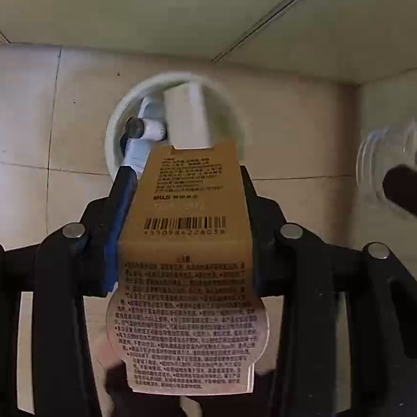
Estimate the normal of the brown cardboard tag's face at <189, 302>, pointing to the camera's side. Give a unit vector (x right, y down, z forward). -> [-0.02, 0.10, -0.99]
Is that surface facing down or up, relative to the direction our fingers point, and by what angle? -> 30 degrees up.
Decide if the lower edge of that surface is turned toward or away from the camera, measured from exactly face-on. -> Away.
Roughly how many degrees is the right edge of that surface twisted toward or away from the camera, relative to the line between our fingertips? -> 6 degrees toward.
